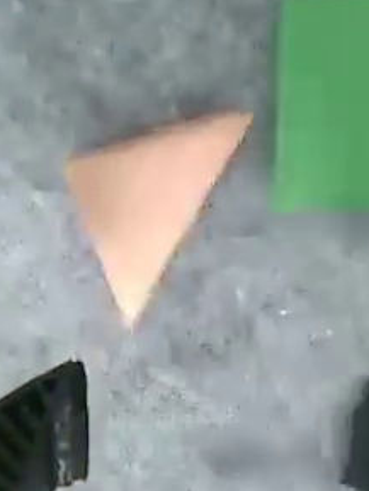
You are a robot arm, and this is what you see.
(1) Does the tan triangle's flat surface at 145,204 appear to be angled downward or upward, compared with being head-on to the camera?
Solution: Down.
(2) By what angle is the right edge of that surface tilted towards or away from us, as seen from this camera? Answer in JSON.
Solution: {"direction": "towards", "degrees": 3}
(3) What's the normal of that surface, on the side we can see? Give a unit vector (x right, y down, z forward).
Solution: x=-0.01, y=0.35, z=-0.94
